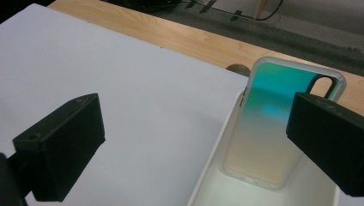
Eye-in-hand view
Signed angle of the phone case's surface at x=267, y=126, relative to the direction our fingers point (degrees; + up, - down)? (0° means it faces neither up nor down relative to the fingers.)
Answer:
-10
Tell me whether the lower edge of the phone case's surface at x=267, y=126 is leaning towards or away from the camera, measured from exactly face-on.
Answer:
away
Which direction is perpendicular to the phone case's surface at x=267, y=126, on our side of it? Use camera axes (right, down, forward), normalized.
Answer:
x=-0.35, y=0.43, z=-0.83
